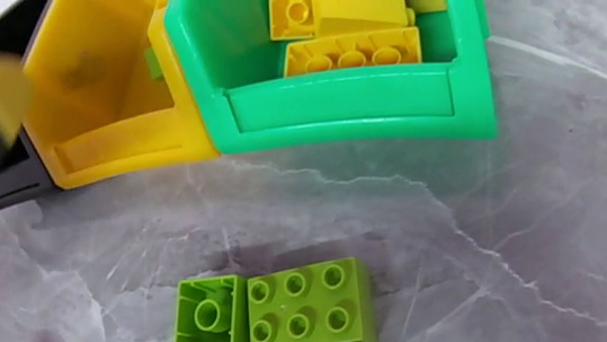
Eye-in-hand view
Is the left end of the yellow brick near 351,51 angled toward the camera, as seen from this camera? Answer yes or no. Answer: no
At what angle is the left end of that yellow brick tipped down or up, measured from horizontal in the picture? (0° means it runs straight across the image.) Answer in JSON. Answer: {"direction": "down", "degrees": 8}
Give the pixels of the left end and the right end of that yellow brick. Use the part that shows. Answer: 280,64 and 422,43
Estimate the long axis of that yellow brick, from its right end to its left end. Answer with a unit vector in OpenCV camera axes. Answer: x=-0.91, y=0.11, z=0.39
